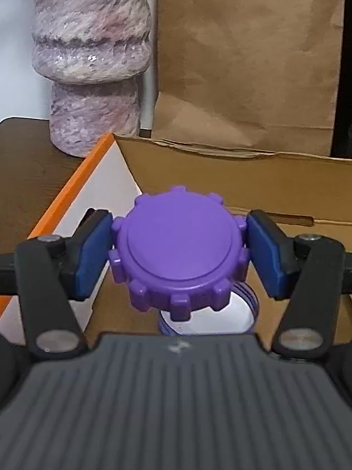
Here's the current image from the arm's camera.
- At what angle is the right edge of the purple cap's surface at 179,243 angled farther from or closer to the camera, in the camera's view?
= 3 deg closer
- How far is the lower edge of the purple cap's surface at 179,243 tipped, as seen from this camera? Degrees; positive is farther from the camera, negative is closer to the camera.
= -33
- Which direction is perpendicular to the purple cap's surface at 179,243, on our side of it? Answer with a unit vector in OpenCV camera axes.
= (-0.05, -0.56, -0.83)
